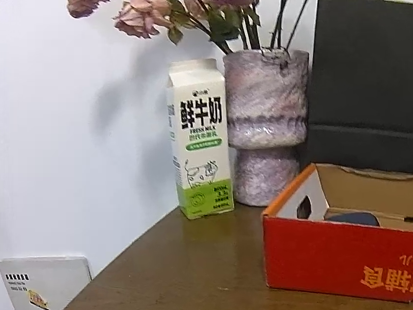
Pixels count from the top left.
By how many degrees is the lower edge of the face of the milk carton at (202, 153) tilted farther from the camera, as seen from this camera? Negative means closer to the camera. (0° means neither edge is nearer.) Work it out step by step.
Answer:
Normal (right, down, forward): [0.24, 0.12, -0.96]
Result: 7
